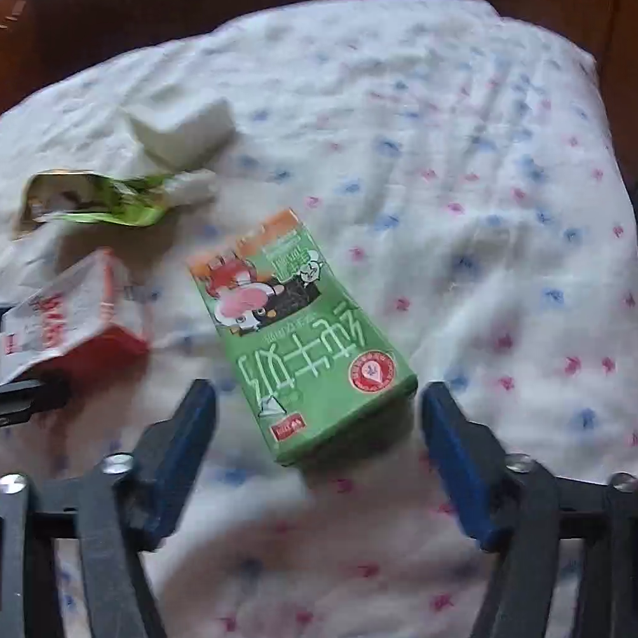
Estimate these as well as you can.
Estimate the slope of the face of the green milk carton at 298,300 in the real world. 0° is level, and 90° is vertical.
5 degrees
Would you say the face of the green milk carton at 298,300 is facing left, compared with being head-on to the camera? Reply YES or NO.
YES
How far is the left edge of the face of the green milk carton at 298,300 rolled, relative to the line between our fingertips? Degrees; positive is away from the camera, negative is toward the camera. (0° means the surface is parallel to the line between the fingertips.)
10
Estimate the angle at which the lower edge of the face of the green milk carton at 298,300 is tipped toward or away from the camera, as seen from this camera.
32 degrees toward
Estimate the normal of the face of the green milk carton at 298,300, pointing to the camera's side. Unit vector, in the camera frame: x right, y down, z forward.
x=-0.17, y=-0.47, z=-0.87
